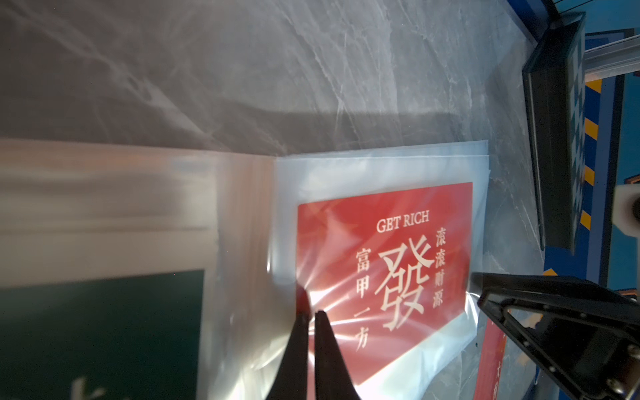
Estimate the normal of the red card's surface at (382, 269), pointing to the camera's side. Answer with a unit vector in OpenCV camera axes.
(0.53, 0.09, -0.84)
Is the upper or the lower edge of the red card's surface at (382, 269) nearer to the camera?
The upper edge.
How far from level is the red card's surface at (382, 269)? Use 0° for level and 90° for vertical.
5 degrees.
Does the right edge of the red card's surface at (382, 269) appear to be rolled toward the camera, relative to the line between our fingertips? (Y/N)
N
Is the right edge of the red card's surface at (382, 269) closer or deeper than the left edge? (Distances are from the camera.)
Deeper.
